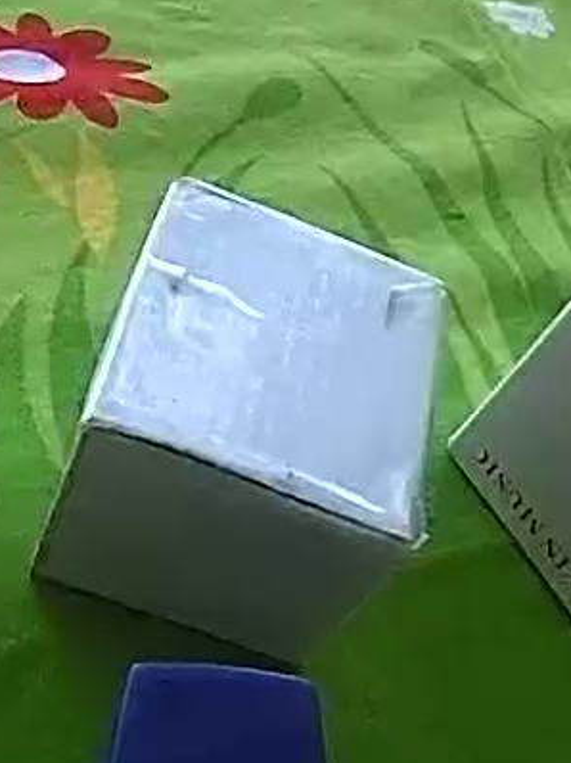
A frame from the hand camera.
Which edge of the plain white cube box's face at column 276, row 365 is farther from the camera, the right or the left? Right
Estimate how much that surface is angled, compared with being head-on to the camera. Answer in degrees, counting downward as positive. -39
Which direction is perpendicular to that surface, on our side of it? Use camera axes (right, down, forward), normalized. [0.36, -0.58, -0.73]
